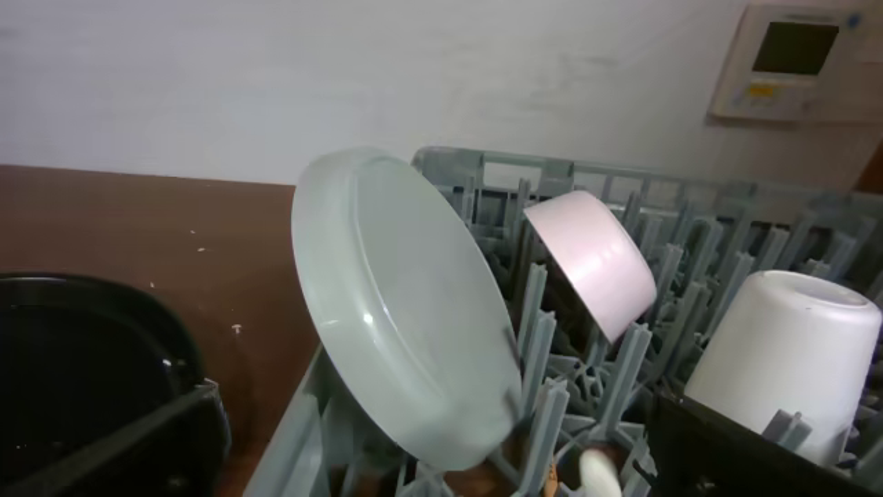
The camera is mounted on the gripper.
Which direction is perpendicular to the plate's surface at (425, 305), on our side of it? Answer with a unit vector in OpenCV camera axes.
(0.83, -0.42, -0.36)
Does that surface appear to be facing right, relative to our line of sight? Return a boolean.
True
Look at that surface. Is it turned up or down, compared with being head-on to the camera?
Up
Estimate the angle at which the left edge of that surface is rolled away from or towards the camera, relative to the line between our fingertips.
56° towards
